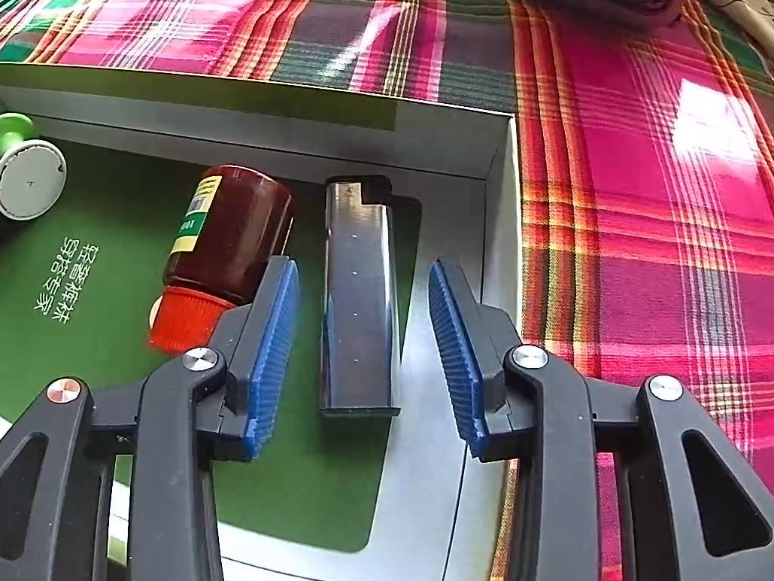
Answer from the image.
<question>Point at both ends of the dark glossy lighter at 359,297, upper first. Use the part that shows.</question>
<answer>358,176 and 361,417</answer>
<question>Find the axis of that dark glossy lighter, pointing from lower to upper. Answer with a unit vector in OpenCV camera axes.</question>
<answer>(-0.04, -0.93, 0.37)</answer>
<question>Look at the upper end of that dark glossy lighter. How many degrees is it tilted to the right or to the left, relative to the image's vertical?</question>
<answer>left by 1 degree</answer>
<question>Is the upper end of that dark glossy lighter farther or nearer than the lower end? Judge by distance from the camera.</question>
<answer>farther</answer>
